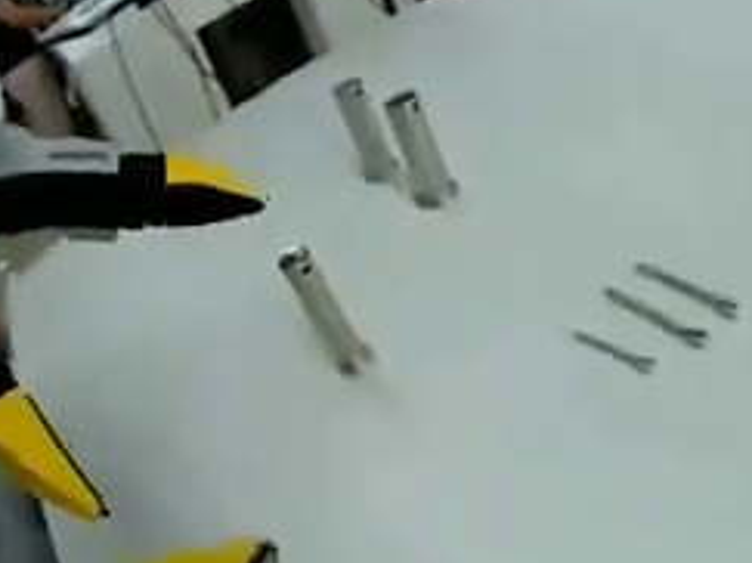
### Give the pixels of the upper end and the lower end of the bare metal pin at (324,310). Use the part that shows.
(289,250) and (360,369)

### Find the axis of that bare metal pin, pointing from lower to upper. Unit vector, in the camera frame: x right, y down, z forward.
[-0.36, -0.72, -0.59]

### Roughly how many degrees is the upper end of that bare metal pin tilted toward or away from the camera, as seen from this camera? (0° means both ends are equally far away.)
toward by 37°

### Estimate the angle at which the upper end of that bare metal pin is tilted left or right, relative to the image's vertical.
left by 30°

